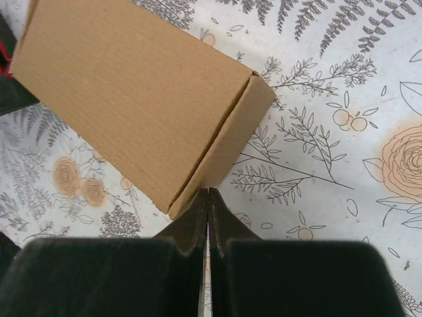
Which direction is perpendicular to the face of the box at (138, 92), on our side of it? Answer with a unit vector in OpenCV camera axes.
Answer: [-0.39, 0.01, -0.92]
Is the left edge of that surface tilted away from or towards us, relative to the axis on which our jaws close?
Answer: away from us
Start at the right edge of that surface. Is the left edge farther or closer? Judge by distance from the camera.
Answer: farther
